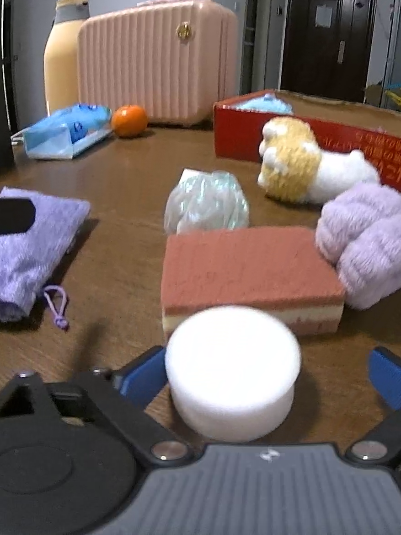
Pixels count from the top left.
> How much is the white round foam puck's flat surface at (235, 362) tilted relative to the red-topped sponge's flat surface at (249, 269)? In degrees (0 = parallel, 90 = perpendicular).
4°
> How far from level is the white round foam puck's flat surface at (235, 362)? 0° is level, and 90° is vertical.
5°
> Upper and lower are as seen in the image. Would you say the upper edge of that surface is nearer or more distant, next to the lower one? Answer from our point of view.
More distant
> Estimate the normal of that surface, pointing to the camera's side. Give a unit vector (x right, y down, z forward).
(-0.02, -0.76, -0.65)
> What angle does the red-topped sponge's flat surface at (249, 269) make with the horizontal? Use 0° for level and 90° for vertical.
1°
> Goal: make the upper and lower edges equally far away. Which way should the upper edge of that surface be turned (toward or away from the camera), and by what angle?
Turn it 52° toward the camera
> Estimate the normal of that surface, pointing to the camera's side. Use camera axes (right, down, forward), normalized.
(-0.05, -0.79, -0.61)
